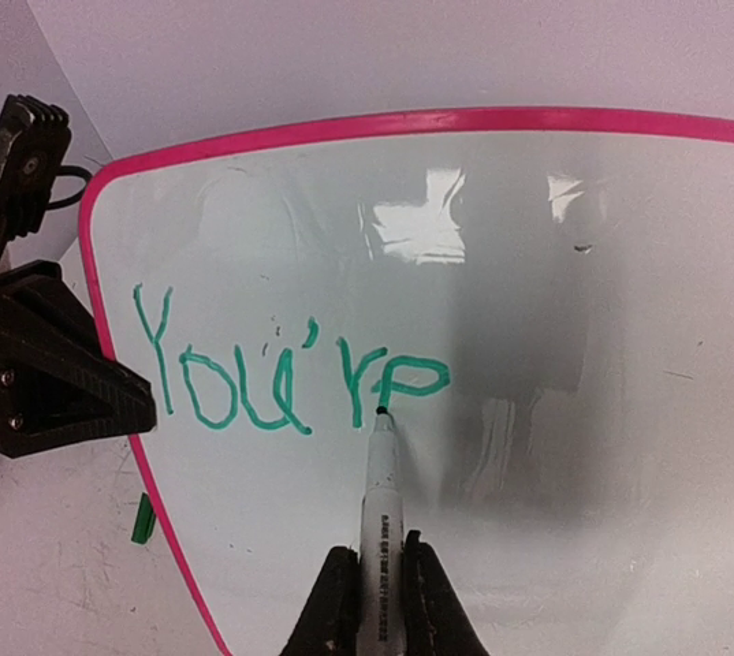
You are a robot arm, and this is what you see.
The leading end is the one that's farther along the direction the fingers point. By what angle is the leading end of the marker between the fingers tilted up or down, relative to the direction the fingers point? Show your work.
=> Ends: upper (383, 406); lower (381, 655)
Axis, lower to upper (right, down, forward): (0.04, -0.37, 0.93)
Fingers: (0.02, -0.44, 0.90)
Result: Down by 5°
